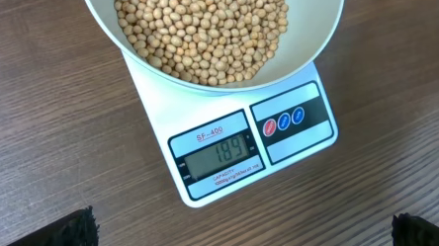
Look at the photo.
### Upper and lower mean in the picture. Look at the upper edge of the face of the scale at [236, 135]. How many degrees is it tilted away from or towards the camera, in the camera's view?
3° towards

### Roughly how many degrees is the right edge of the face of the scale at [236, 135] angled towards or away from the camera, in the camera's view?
14° away

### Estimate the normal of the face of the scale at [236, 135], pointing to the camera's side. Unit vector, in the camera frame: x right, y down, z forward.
x=0.19, y=0.01, z=-0.98

